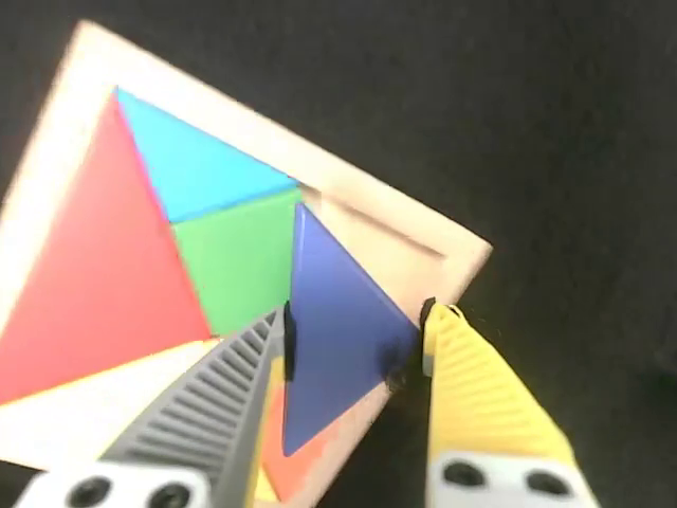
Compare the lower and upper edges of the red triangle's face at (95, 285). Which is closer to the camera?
upper

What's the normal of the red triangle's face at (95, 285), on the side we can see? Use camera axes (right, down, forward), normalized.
[0.18, 0.32, -0.93]

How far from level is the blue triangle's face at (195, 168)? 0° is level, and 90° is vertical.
0°

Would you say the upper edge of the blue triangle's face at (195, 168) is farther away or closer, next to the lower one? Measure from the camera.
closer

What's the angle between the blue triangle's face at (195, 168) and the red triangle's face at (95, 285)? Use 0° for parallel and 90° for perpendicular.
0°

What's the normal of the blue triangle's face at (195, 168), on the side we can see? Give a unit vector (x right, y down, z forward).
[0.19, 0.33, -0.93]

